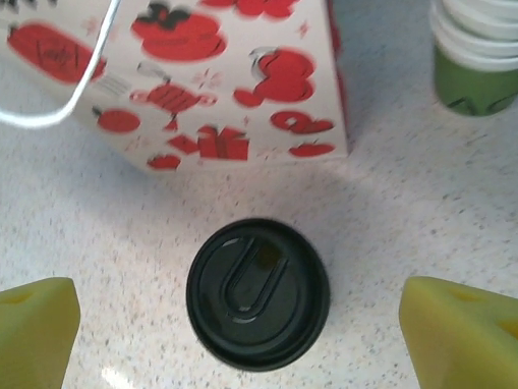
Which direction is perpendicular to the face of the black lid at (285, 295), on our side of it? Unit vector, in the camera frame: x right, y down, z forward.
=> (-0.27, -0.26, -0.93)
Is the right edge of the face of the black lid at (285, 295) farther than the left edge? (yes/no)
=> no
